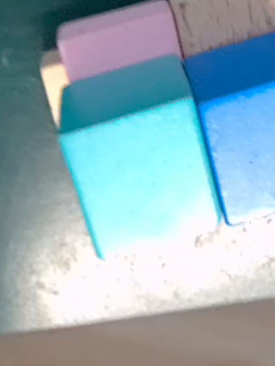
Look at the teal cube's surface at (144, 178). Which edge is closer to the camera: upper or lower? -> upper
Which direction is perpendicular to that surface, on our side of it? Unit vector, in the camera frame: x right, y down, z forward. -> x=0.06, y=0.42, z=-0.90
